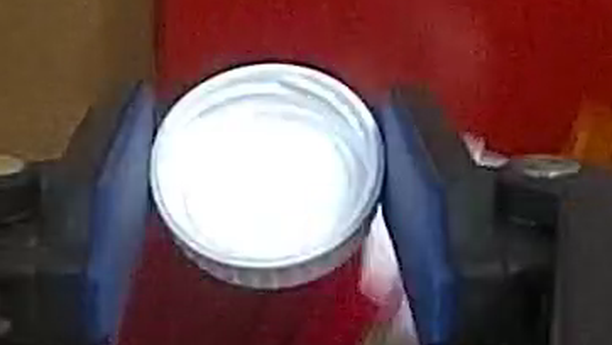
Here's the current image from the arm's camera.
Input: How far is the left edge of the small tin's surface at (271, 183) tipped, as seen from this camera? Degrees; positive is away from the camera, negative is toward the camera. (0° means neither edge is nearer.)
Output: -2
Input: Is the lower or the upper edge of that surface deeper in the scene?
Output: upper
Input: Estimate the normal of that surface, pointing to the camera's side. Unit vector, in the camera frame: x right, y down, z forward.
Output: (0.06, -0.24, -0.97)
